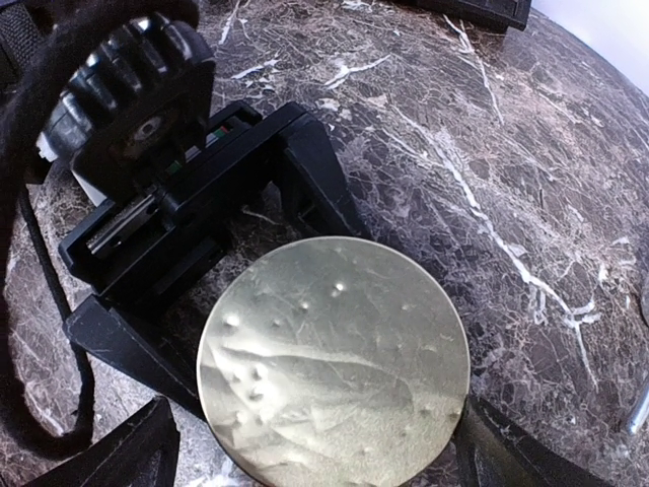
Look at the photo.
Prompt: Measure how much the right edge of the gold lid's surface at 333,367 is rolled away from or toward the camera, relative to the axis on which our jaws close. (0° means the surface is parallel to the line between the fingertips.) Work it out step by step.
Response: Normal (right, down, forward): [-0.01, -0.42, -0.91]
Line between the fingertips: [1.00, -0.01, 0.02]
Result: Toward by 1°

